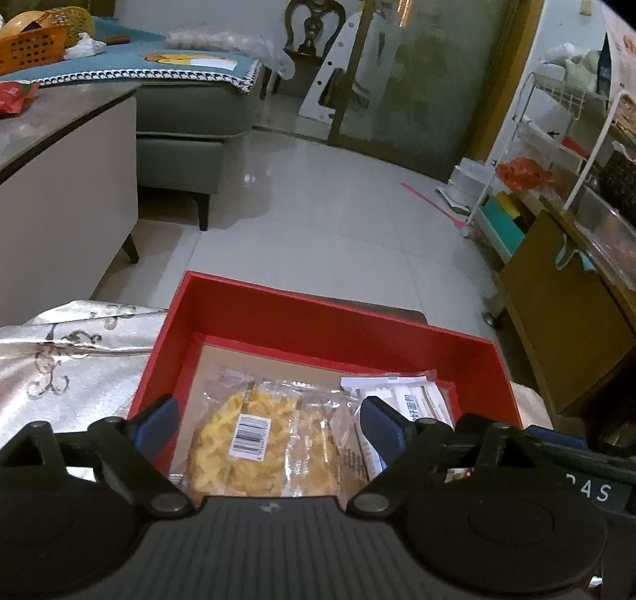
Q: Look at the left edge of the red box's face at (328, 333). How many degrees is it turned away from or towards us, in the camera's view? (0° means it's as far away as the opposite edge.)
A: 3 deg towards
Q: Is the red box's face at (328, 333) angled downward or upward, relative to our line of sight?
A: Down
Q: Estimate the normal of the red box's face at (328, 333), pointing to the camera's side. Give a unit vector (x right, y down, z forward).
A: (0.01, 0.64, -0.77)
